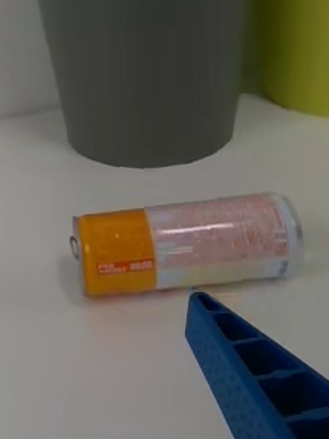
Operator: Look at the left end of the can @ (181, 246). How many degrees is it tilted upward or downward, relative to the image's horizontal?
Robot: down by 7 degrees
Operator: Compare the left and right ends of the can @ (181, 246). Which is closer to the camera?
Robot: left
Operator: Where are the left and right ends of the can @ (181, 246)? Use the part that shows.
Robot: (73, 260) and (302, 230)
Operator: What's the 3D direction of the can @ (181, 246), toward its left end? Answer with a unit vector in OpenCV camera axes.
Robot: [-0.97, 0.15, -0.18]
